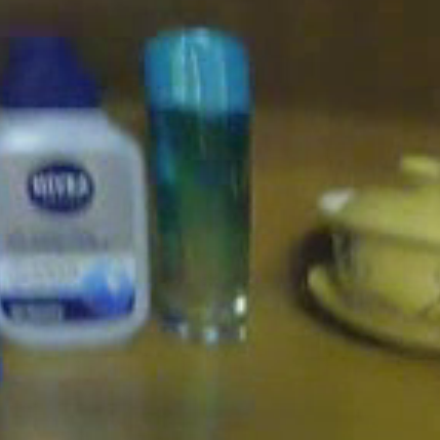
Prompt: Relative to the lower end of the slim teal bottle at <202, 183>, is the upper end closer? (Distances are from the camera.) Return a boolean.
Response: true

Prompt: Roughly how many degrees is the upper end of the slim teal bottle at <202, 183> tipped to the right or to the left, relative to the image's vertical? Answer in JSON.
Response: {"direction": "left", "degrees": 1}

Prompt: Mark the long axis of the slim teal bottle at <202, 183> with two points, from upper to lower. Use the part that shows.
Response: <195, 27> and <198, 343>

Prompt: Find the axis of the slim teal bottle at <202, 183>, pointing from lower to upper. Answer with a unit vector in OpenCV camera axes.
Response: x=0.07, y=-0.95, z=-0.30

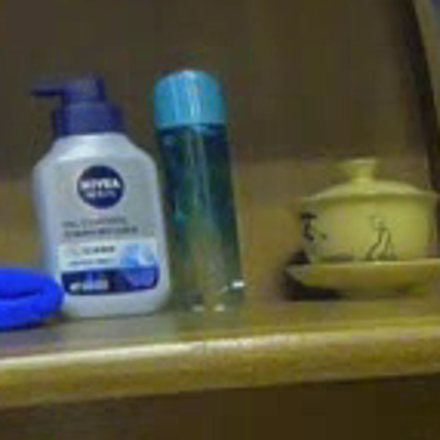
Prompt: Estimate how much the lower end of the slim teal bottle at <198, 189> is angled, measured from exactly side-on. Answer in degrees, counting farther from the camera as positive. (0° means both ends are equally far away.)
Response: -4

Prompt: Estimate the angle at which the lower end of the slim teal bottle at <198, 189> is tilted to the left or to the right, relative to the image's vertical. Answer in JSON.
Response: {"direction": "right", "degrees": 7}

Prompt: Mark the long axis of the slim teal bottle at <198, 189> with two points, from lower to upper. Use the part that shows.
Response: <212, 310> and <181, 69>

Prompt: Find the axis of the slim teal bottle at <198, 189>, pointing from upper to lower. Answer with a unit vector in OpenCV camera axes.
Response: x=0.08, y=1.00, z=-0.03

